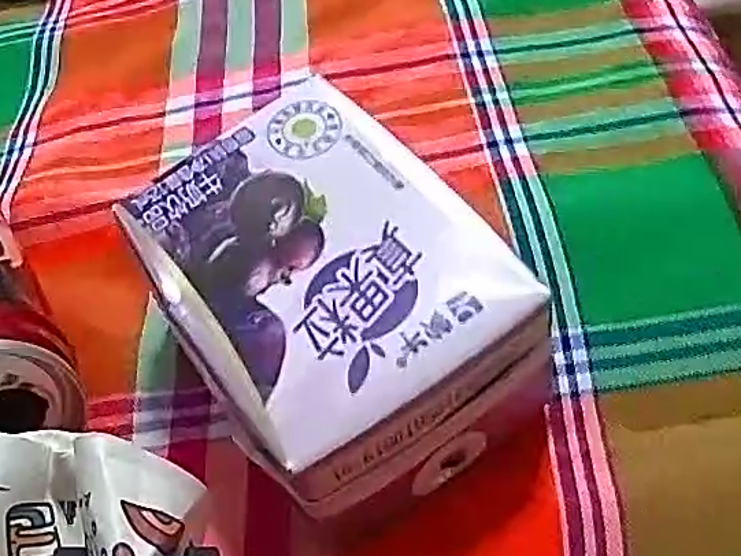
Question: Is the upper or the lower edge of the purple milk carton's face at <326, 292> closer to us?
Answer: lower

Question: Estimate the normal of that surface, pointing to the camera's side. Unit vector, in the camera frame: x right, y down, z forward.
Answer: x=-0.18, y=-0.57, z=-0.80

